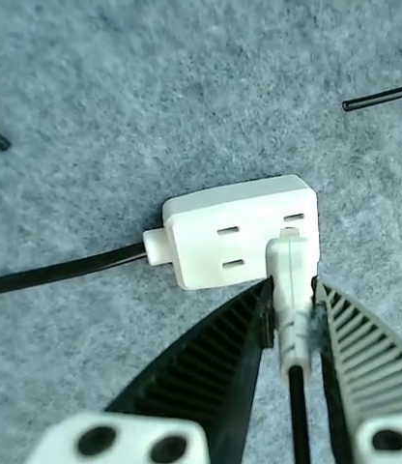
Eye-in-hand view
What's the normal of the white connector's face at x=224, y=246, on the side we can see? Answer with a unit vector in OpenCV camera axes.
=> (0.21, 0.35, -0.91)
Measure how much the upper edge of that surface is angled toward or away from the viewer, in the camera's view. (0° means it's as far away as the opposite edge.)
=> 23° toward the viewer
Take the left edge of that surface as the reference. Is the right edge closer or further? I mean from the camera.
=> Further
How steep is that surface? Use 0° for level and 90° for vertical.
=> 2°
